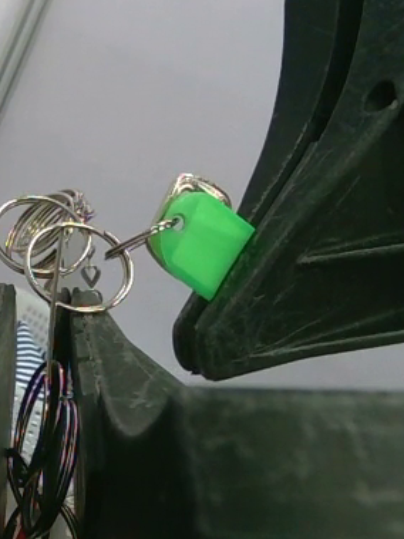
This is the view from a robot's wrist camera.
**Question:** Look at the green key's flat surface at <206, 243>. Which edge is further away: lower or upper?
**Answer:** lower

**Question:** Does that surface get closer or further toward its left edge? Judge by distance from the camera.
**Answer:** closer

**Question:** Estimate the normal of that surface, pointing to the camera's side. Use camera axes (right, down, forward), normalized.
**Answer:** (0.62, 0.15, -0.77)

